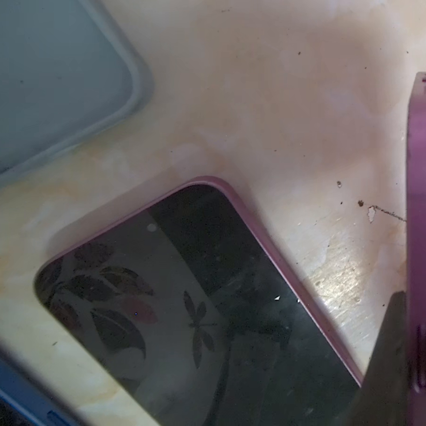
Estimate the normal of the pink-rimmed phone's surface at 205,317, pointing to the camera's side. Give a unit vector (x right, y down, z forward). (-0.27, 0.36, -0.89)
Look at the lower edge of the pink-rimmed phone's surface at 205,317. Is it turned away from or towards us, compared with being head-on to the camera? Away from us
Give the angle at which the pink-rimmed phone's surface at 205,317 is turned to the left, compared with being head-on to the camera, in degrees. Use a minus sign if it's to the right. 16
